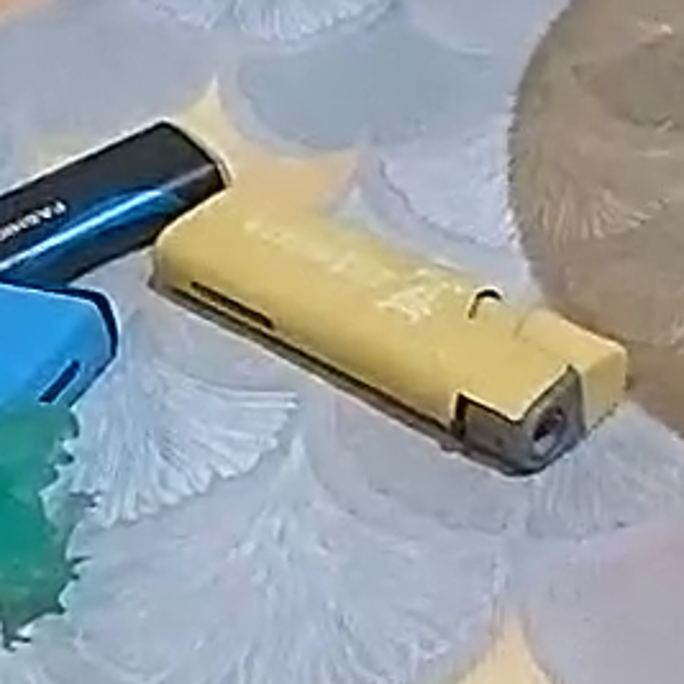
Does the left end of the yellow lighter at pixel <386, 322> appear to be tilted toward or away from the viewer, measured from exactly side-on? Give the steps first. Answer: Ends: left <164, 220>; right <607, 430>
Axis, right to left (right, down, forward): [-0.71, -0.35, 0.62]
Result: away from the viewer
